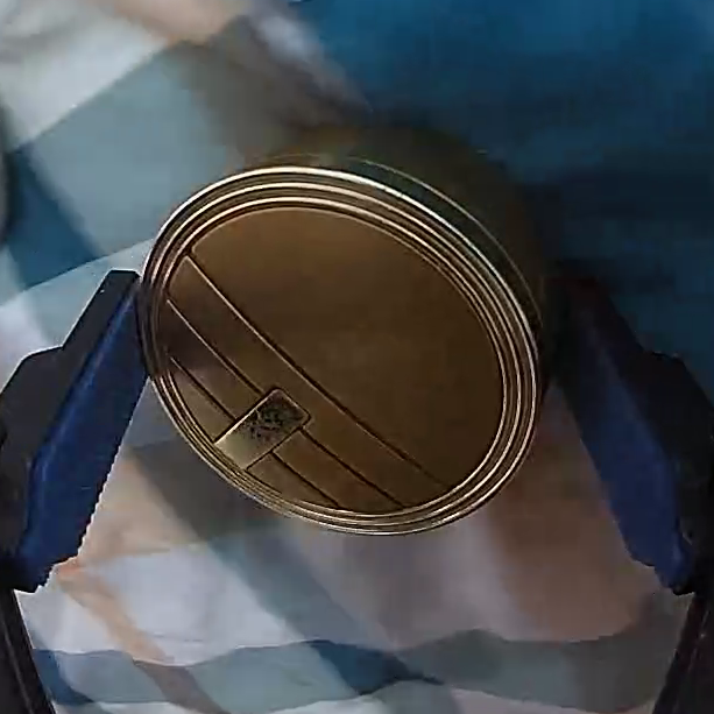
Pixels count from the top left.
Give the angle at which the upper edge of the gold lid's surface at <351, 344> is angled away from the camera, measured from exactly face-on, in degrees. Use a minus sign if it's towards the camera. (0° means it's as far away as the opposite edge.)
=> -32
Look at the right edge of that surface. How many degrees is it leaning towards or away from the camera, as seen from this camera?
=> 15° towards the camera
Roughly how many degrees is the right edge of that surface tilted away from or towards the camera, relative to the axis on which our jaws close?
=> 13° towards the camera
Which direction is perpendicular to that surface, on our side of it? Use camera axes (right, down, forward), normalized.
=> [-0.21, 0.54, -0.82]
